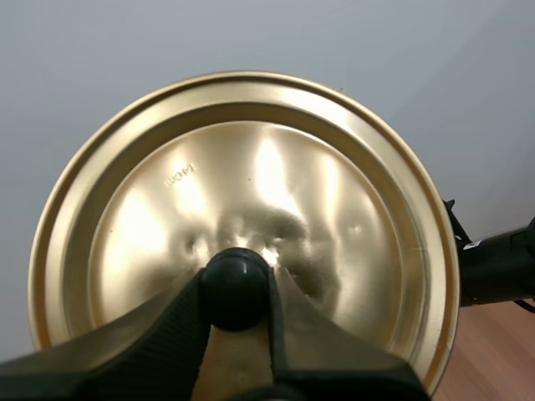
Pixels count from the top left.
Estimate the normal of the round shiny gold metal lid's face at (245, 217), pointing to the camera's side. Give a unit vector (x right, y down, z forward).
(-0.03, -0.12, -0.99)
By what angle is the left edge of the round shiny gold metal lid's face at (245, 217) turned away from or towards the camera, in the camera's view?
Away by 5°
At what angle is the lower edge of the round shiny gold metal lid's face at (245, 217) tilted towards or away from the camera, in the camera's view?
Towards by 4°
